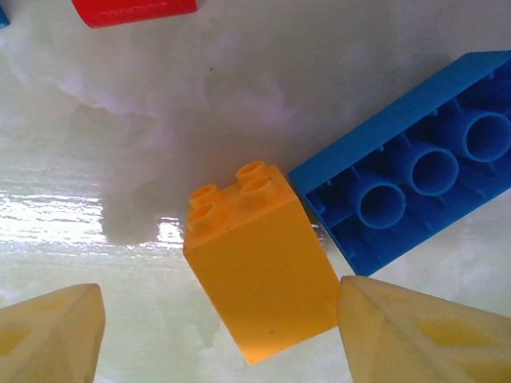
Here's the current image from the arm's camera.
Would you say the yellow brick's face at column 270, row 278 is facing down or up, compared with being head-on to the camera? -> down
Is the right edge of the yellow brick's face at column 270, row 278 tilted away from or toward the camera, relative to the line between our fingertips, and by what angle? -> 1° away
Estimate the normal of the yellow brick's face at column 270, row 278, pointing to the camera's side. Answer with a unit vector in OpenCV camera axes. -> [0.12, 0.34, -0.93]
